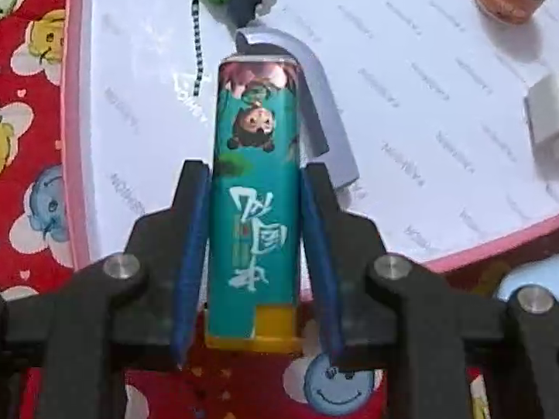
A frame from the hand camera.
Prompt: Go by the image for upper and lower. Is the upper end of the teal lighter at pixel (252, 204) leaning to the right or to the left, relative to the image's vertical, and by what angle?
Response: 2 degrees right

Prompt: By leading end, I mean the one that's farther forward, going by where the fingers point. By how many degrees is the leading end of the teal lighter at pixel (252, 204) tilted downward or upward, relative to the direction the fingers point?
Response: 47 degrees up

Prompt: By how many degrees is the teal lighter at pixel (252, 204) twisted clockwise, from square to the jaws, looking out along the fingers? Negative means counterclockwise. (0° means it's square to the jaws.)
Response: 3

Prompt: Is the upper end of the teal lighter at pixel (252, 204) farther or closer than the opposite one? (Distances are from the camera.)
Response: Farther

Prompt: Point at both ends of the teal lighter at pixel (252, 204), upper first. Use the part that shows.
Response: (257, 55) and (247, 352)

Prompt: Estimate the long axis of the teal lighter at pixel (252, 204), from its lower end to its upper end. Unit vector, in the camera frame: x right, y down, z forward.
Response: [0.01, -0.99, 0.16]

